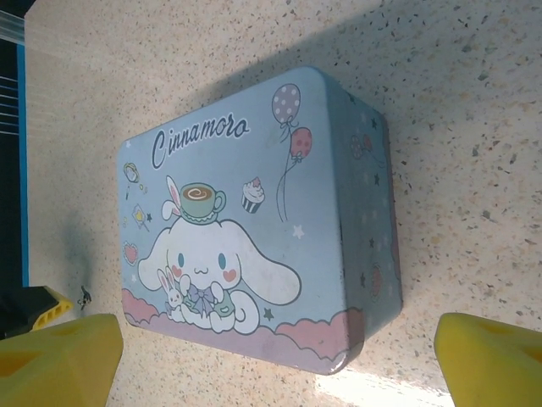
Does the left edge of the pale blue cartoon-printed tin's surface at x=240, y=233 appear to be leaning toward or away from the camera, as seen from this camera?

Away.

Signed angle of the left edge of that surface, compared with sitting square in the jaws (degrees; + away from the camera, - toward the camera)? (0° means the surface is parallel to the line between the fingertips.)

38

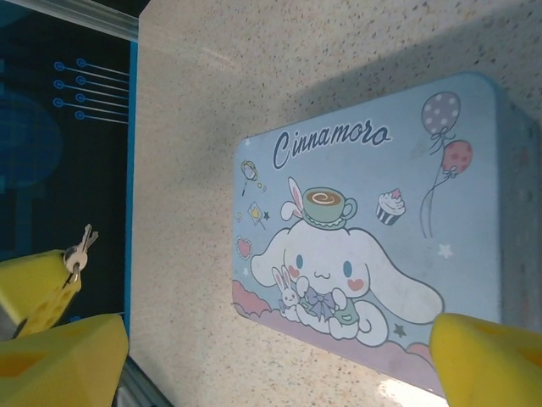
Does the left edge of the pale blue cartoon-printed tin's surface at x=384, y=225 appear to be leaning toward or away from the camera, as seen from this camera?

Away.

